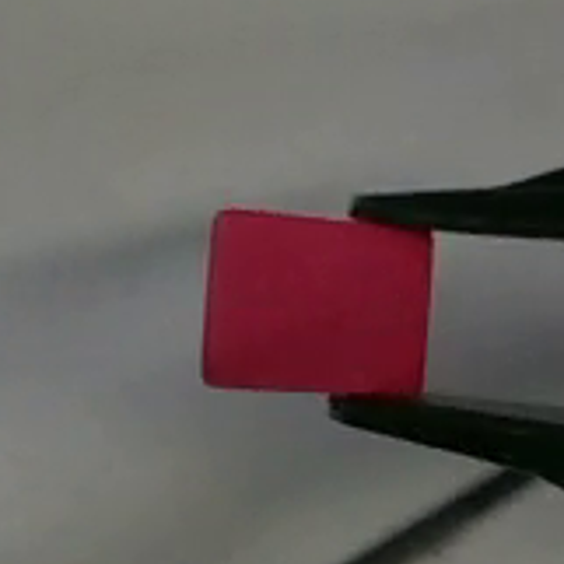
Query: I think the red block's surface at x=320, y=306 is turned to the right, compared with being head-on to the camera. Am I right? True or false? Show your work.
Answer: Normal (right, down, forward): [0.35, 0.07, -0.93]
Result: true
